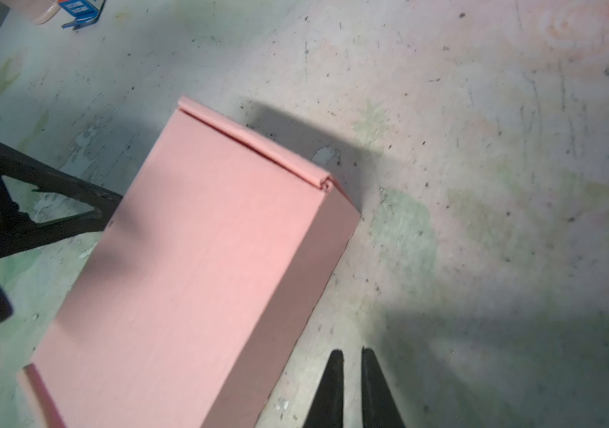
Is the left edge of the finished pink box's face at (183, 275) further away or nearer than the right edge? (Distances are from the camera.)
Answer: further away
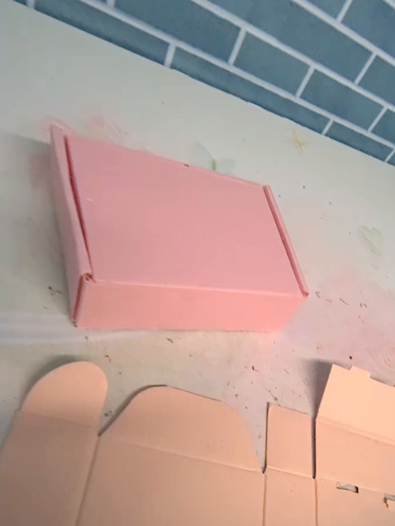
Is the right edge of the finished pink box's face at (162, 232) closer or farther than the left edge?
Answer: farther
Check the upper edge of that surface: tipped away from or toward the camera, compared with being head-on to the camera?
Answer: away
